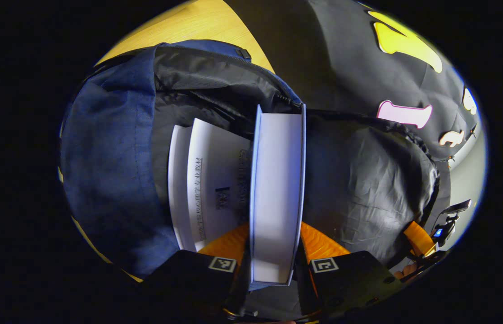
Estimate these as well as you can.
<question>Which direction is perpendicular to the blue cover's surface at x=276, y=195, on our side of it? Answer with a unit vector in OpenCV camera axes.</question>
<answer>x=-0.25, y=-0.09, z=-0.96</answer>
